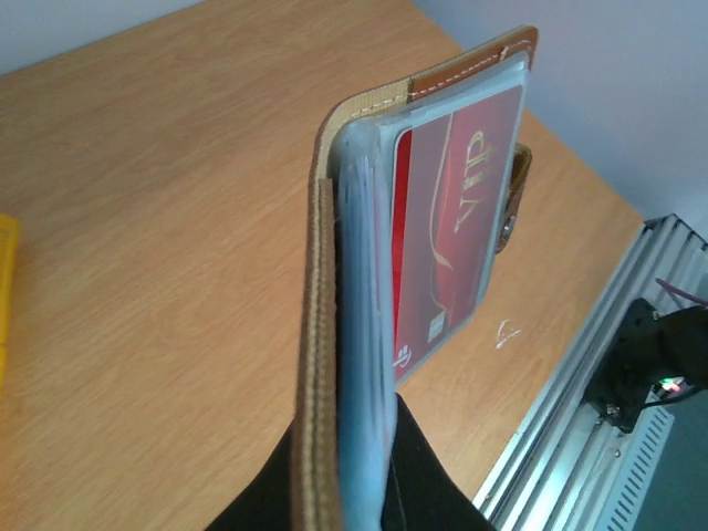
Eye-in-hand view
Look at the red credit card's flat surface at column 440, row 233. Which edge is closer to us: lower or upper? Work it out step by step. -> Normal (right, down, forward): x=0.71, y=0.43, z=-0.56
Result: Upper
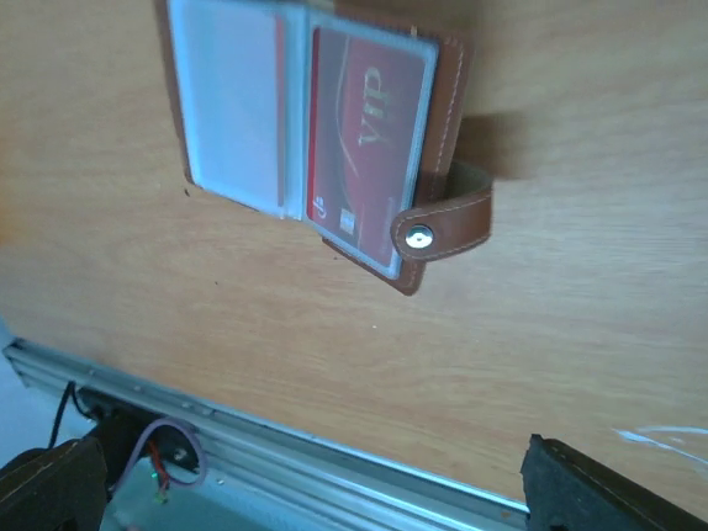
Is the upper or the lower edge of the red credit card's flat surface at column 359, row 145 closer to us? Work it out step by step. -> Normal (right, down, forward): x=-0.69, y=0.38, z=-0.61
Result: Upper
